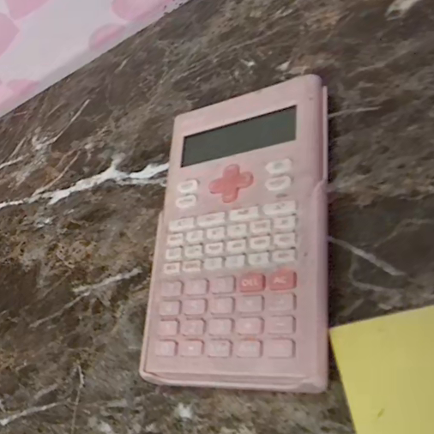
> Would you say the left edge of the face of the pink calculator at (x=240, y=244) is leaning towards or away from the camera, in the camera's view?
Away.
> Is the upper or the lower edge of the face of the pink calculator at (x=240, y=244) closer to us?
Lower.
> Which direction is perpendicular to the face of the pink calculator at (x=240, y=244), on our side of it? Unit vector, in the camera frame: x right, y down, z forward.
(-0.41, -0.50, -0.77)
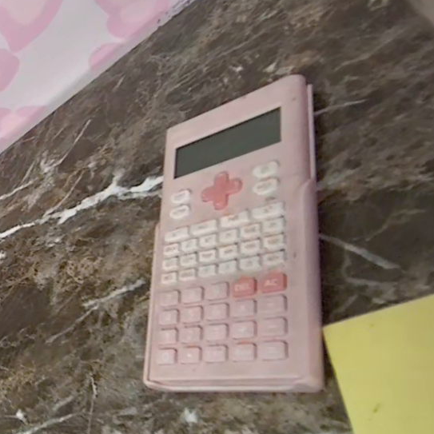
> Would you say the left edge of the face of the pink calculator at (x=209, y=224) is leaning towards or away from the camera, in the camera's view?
Away.
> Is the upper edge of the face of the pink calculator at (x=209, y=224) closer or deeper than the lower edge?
Deeper.
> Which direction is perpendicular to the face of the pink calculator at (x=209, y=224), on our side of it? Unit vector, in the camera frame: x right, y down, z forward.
(-0.50, -0.44, -0.74)
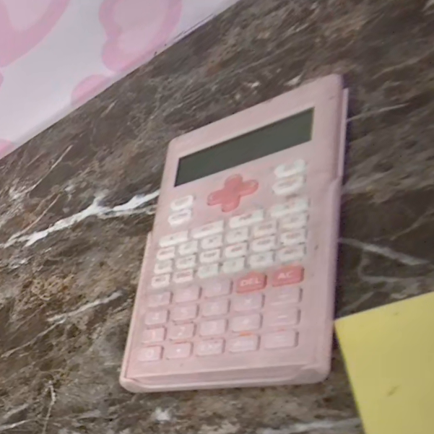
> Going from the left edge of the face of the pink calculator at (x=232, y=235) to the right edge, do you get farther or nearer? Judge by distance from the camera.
Nearer.
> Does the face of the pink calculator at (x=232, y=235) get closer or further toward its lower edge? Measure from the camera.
Closer.
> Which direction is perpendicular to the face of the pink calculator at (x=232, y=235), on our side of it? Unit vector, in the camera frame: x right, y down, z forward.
(-0.30, -0.65, -0.70)
